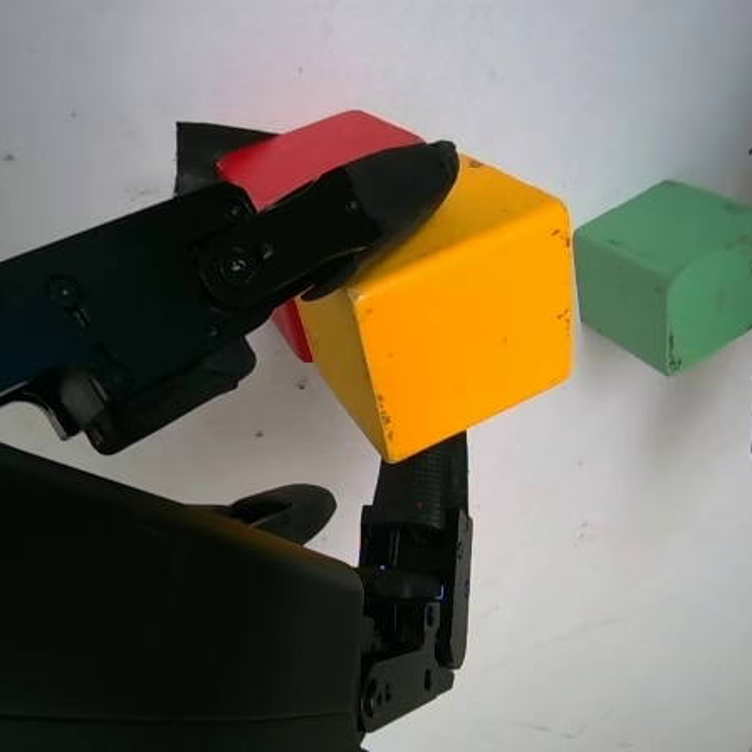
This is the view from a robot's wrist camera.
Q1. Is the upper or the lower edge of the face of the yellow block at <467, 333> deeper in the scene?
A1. lower

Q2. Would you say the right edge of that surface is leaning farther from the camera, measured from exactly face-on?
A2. yes

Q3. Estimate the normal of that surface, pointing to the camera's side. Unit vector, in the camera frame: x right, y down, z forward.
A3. [0.45, 0.47, -0.76]

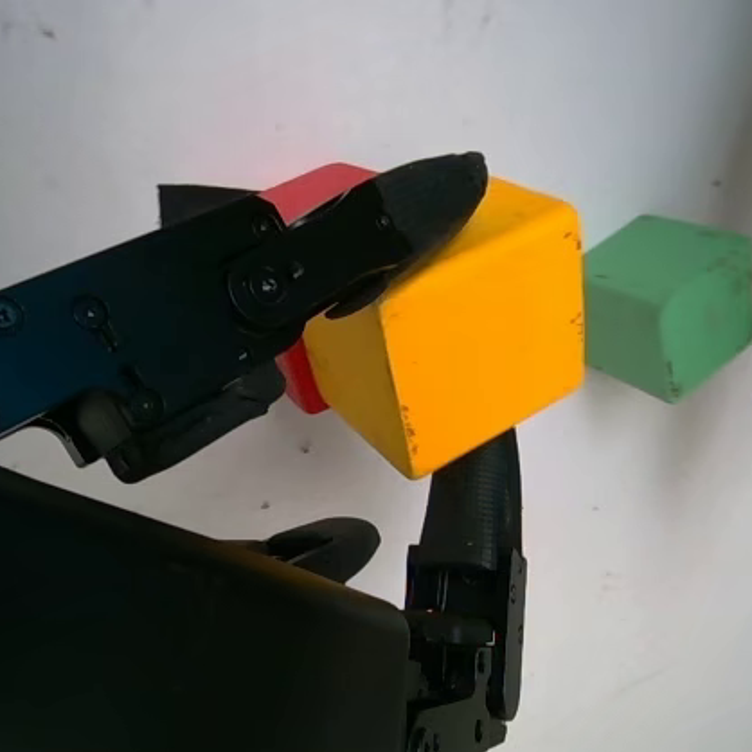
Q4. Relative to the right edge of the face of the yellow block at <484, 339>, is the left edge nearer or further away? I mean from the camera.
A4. nearer

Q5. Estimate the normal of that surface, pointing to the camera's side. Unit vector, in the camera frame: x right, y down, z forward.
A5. [0.50, 0.33, -0.80]

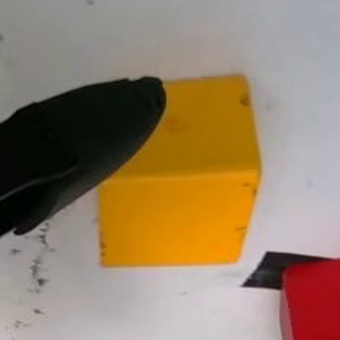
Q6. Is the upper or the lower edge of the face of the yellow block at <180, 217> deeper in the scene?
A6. lower

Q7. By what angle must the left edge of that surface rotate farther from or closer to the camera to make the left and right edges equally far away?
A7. turn it 8° farther from the camera

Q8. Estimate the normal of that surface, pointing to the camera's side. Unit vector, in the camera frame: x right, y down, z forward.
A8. [0.10, 0.61, -0.78]

